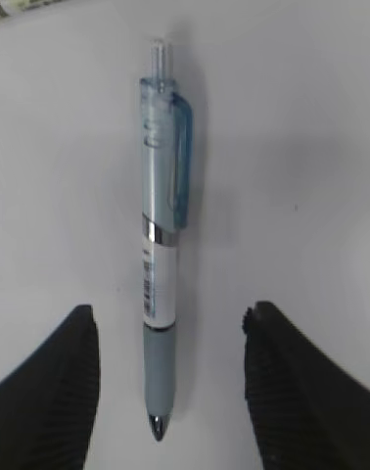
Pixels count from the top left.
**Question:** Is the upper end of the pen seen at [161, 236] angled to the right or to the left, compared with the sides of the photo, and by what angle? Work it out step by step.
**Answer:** Ends: upper [166, 40]; lower [157, 441]
Result: 1° to the right

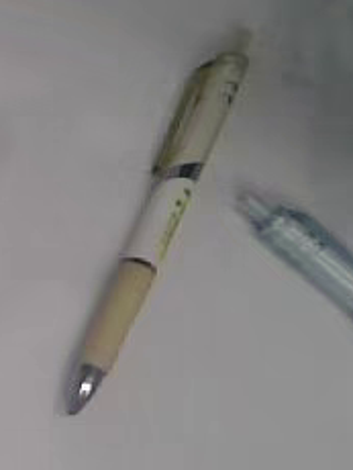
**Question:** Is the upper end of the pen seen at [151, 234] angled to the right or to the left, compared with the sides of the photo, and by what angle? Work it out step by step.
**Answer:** Ends: upper [236, 29]; lower [75, 415]
Result: 23° to the right

